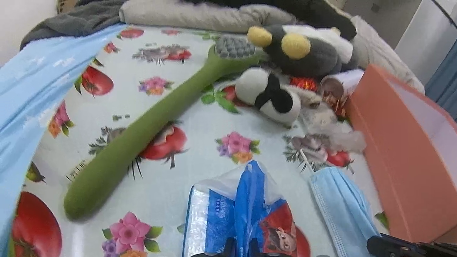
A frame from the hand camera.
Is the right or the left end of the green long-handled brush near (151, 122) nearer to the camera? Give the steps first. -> Ends: right (250, 42); left (69, 219)
Axis, left to right (right, down, forward): [0.39, -0.56, 0.73]
Result: Left
